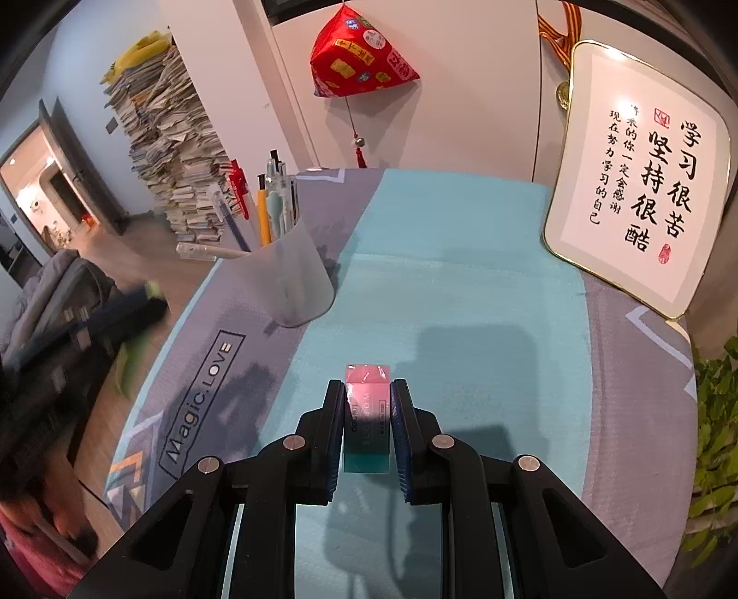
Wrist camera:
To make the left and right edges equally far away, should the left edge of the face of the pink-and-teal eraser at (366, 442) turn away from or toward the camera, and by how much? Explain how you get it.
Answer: Normal (right, down, forward): (0.02, -0.17, -0.99)
Result: Turn it 1 degree away from the camera.
